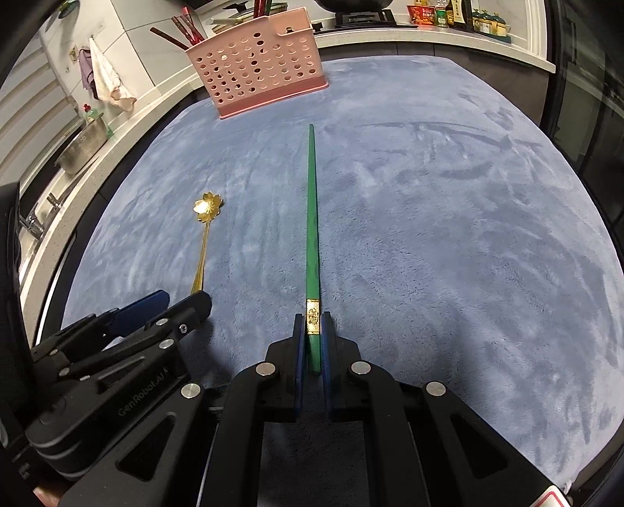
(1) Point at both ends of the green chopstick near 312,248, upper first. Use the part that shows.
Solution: 311,124 and 313,373
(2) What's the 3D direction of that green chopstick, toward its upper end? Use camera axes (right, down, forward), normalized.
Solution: [0.00, -0.83, 0.56]
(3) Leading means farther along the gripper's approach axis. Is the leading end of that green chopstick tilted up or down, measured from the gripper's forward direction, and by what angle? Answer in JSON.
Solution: {"direction": "up", "degrees": 43}
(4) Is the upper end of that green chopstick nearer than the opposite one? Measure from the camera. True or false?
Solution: False.
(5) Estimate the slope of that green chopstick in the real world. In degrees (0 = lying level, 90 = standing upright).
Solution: 2°.
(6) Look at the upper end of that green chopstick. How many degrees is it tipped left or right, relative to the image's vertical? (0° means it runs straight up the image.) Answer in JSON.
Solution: {"direction": "none", "degrees": 0}
